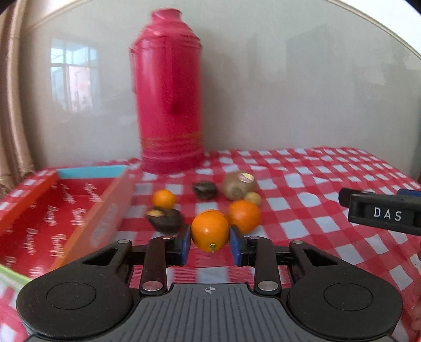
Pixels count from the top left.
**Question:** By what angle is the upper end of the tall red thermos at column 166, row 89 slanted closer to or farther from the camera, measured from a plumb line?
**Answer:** closer to the camera by 1 deg

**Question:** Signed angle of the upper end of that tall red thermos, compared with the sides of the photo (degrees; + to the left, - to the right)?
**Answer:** 2

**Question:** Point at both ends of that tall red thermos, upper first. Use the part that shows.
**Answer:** column 165, row 8 and column 172, row 173

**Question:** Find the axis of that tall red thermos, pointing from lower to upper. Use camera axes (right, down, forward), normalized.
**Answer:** (-0.01, -0.91, -0.42)

